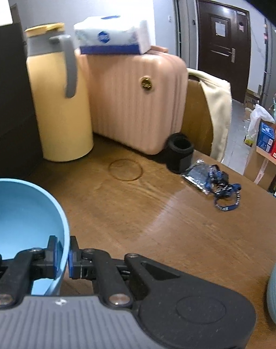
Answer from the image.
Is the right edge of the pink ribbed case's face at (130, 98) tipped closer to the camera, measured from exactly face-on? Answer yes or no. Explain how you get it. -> Normal (right, down, forward): x=-0.51, y=0.50, z=-0.70
Result: yes
